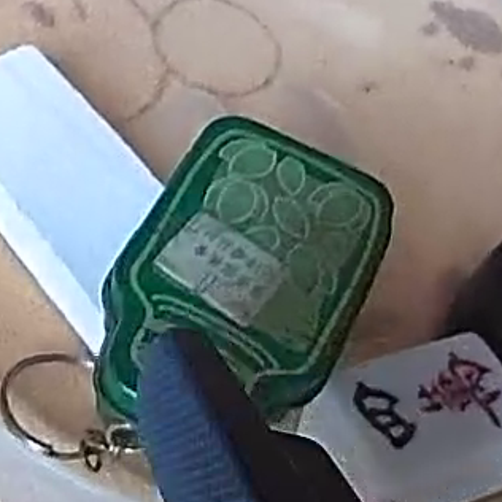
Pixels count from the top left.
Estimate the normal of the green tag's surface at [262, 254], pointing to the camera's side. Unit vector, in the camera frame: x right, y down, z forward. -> x=0.25, y=-0.52, z=-0.82
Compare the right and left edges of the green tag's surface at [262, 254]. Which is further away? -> the right edge
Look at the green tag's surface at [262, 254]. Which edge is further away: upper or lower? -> the upper edge
